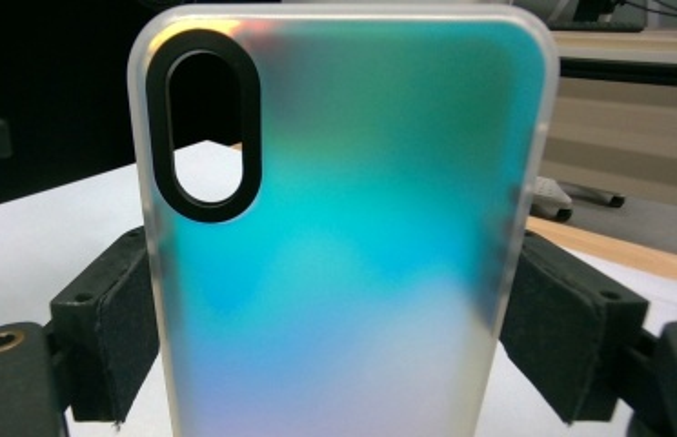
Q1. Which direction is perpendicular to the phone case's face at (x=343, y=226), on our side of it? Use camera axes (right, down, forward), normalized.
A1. (0.11, 0.36, -0.93)

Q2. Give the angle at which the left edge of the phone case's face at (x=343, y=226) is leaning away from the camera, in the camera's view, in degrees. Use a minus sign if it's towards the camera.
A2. -7

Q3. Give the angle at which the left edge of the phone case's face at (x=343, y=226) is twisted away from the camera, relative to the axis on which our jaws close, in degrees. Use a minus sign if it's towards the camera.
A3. 0

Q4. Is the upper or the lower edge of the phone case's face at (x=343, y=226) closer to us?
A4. Upper.

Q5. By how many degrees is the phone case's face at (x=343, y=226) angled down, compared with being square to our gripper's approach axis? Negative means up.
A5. 3

